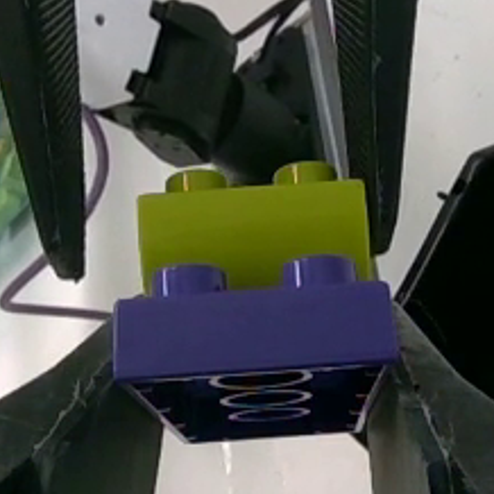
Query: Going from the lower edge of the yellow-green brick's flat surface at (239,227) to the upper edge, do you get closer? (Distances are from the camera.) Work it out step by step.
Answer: Normal (right, down, forward): (-0.03, -0.21, -0.98)
Result: No.
